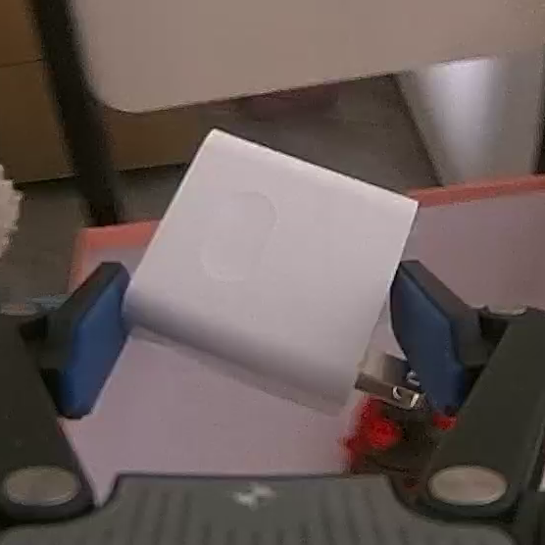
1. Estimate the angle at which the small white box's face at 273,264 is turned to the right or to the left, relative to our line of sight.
4° right
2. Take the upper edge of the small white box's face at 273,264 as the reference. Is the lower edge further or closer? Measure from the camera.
closer
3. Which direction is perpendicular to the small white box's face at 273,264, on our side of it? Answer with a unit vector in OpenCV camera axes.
(0.06, -0.33, -0.94)
